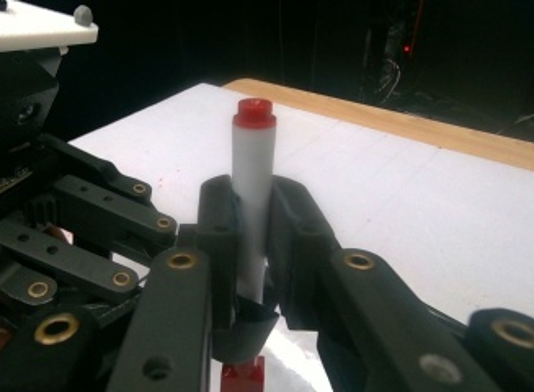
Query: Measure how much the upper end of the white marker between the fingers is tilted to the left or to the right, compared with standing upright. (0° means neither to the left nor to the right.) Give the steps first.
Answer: Ends: upper (253,98); lower (253,302)
Axis, lower to upper (right, down, forward): [0.01, -0.97, -0.25]
Up: [-0.03, -0.80, -0.60]
Result: 4° right
